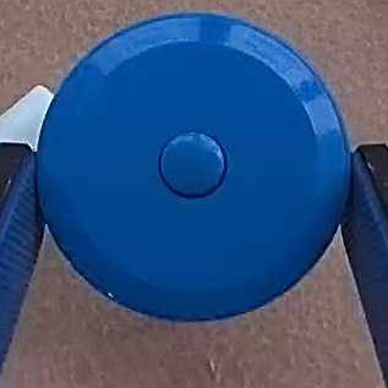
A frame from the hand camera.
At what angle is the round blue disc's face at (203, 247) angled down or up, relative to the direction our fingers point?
up by 30 deg
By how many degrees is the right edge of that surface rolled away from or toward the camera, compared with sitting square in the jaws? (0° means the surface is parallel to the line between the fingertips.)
toward by 1 deg
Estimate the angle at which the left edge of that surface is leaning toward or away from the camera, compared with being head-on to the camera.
0 deg
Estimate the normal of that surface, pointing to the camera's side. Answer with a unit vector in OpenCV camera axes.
x=-0.02, y=0.03, z=-1.00
